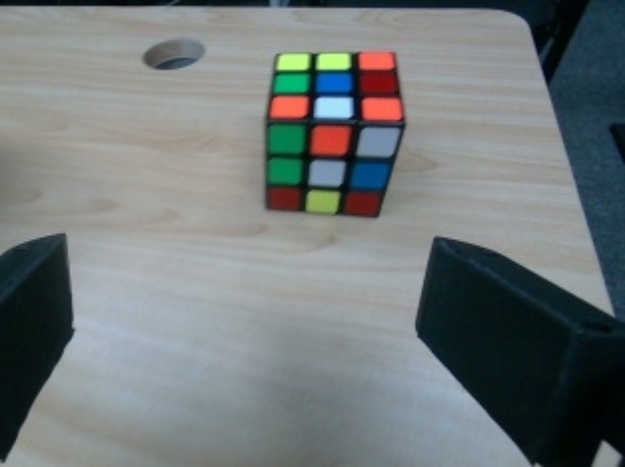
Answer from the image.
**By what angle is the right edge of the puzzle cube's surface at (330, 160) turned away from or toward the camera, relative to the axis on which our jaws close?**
12° toward.

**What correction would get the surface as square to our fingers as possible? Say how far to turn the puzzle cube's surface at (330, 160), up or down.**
Turn it 33° up.

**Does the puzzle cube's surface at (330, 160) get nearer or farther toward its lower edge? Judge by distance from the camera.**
Farther.

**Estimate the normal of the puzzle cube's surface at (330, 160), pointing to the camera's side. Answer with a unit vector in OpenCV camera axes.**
x=-0.04, y=0.75, z=-0.66

